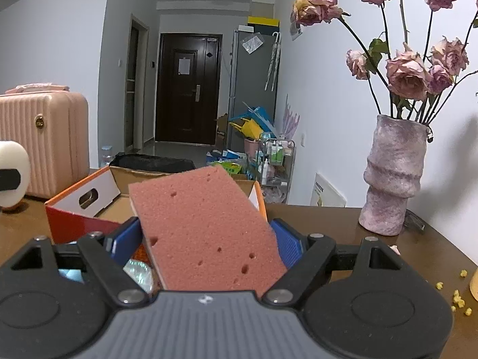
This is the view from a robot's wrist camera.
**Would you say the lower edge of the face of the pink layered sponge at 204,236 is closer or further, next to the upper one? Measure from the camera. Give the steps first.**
Normal (right, down, forward): (0.20, -0.74, -0.64)
Result: Closer

